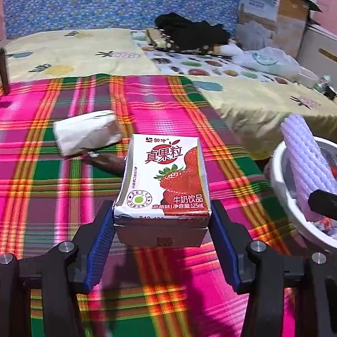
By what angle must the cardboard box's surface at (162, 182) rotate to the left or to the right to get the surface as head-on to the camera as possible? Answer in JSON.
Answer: {"turn": "left", "degrees": 4}
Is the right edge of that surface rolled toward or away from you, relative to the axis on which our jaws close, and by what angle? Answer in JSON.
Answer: {"direction": "away", "degrees": 2}
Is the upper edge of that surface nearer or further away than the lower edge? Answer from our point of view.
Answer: Further away.
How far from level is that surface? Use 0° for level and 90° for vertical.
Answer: 4 degrees.
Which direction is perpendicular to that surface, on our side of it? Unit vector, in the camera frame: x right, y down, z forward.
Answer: x=0.07, y=-0.71, z=-0.70
